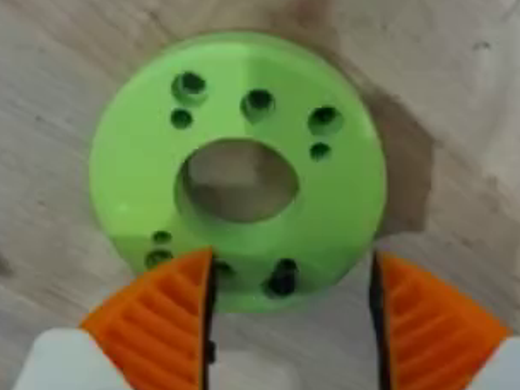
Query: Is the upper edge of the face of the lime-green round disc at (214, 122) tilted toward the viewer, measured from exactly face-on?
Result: yes
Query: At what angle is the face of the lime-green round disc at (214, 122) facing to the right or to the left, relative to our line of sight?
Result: 4 deg to the left
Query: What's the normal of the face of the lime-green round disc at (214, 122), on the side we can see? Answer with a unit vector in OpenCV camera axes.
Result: [-0.01, 0.45, -0.89]
